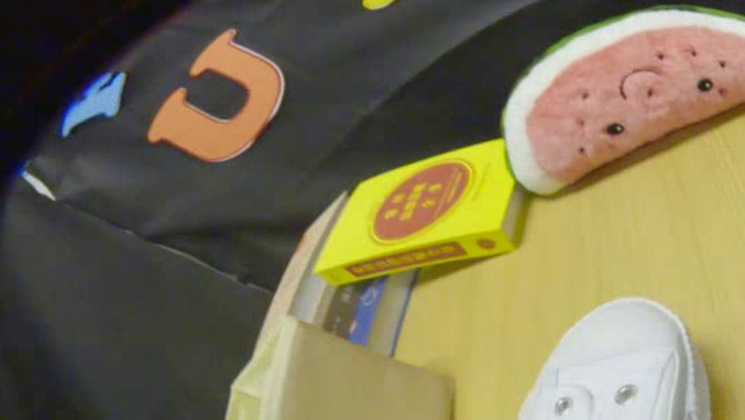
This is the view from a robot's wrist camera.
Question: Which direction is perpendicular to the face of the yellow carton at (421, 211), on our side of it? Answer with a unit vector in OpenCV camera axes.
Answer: (-0.64, -0.61, -0.47)

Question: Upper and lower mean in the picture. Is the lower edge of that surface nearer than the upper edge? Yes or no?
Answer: Yes

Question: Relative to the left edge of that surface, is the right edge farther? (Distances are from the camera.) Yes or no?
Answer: No

